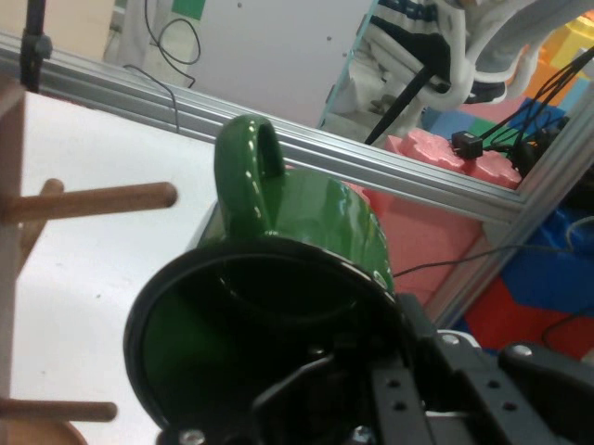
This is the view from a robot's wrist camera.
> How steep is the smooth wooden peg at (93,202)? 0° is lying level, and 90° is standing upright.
33 degrees.
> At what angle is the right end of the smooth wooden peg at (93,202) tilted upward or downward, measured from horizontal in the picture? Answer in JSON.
{"direction": "up", "degrees": 7}
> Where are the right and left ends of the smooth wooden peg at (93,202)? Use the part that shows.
(176,191) and (0,214)
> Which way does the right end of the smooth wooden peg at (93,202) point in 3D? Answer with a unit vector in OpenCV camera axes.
[0.99, -0.12, -0.05]
